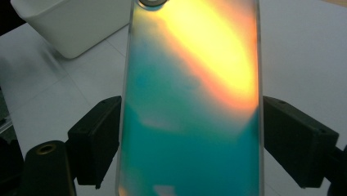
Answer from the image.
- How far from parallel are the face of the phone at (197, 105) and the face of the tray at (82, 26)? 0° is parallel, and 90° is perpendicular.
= 72 deg.
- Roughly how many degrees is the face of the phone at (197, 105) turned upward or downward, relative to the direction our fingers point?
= Upward by 24 deg.
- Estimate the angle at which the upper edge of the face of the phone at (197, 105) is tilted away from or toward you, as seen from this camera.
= Away from me by 3 deg.
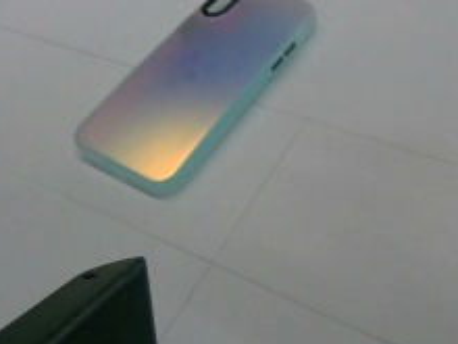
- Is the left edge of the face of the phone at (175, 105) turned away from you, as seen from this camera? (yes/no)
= Yes.
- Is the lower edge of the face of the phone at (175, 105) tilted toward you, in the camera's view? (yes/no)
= Yes.
